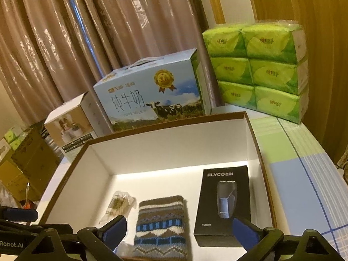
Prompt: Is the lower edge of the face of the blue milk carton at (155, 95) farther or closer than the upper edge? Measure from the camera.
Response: Farther.

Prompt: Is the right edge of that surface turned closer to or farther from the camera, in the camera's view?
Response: Closer to the camera.

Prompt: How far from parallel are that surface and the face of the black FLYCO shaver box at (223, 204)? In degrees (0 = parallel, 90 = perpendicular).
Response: 89°.

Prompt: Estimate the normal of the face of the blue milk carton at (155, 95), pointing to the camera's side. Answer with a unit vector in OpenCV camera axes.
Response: (-0.22, 0.56, -0.80)

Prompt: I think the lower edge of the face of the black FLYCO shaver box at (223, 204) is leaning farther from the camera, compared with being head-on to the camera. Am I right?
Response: No.

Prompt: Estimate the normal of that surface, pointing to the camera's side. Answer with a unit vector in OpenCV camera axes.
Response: (-0.30, -0.80, -0.51)

